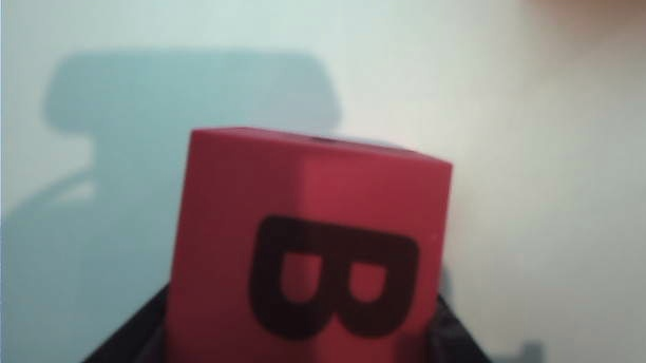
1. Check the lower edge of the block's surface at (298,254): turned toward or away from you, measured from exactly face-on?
Away.
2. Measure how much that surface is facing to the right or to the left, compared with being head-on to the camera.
6° left.
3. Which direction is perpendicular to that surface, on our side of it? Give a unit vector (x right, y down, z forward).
[-0.06, 0.12, -0.99]
